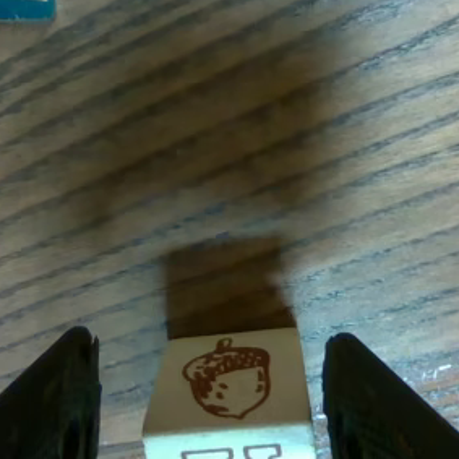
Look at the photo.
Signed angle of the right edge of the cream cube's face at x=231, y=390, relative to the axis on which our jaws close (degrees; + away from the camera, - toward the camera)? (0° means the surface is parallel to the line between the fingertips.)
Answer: -7
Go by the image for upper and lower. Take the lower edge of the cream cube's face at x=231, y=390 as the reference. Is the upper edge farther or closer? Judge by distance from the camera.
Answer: farther
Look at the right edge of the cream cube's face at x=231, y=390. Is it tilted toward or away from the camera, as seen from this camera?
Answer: toward
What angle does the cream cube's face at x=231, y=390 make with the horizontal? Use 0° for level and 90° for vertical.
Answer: 86°
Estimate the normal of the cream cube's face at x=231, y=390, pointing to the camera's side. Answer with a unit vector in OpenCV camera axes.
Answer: [-0.11, -0.95, -0.30]
